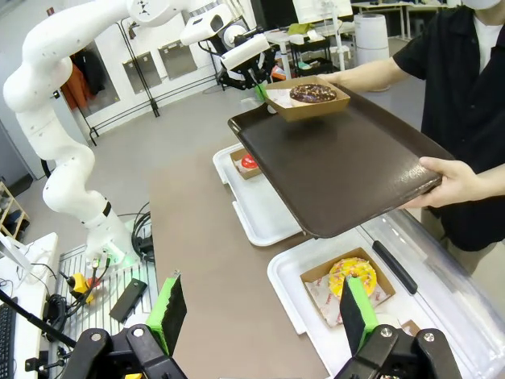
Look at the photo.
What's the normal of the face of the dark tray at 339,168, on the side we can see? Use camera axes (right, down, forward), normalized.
(-0.30, -0.70, -0.65)
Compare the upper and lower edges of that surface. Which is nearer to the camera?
Lower
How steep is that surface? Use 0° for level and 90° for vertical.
3 deg
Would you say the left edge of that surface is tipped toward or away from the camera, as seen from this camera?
Away
